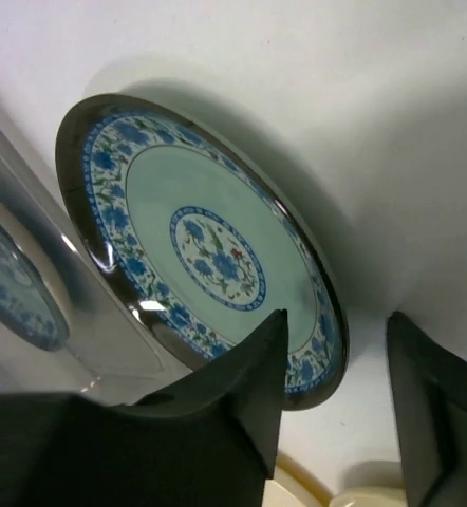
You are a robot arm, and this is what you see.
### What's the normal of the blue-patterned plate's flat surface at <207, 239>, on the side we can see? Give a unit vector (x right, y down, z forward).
(-0.65, 0.53, -0.54)

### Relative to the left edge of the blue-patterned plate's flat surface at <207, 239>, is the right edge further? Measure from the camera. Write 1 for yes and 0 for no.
0

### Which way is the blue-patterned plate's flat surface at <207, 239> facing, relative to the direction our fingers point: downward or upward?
Up

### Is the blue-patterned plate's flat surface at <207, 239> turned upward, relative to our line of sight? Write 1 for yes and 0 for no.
0

